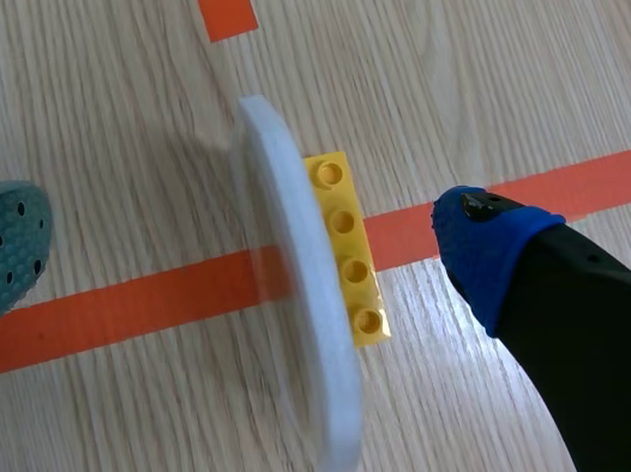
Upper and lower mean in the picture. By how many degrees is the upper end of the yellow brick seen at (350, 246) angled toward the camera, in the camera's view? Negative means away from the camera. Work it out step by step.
Ends: upper (327, 153); lower (373, 343)
Axis, lower to upper (right, down, forward): [-0.23, -0.97, 0.04]
Result: 0
